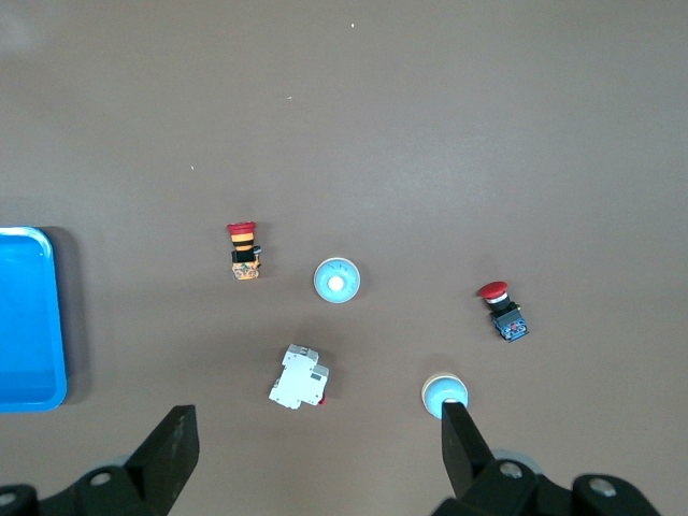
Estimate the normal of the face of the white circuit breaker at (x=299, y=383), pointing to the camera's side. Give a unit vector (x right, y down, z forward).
x=-0.03, y=0.08, z=-1.00
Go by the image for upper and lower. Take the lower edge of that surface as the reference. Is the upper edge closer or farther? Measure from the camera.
closer
